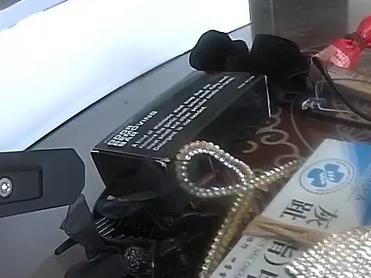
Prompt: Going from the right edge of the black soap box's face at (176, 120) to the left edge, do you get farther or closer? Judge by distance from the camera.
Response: Farther.

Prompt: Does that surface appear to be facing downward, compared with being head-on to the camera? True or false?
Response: False.

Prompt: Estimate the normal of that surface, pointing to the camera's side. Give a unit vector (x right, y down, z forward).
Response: x=-0.23, y=-0.85, z=-0.48

